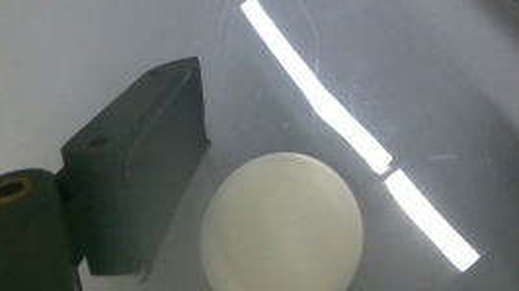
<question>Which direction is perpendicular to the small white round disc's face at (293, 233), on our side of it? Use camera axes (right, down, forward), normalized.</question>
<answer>(-0.15, -0.28, -0.95)</answer>
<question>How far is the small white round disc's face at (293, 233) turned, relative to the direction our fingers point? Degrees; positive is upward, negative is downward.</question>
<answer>45</answer>
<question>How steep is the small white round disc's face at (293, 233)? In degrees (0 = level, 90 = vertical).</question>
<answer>1°</answer>
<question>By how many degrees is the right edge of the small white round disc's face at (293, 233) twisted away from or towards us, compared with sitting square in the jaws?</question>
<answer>towards by 1°</answer>
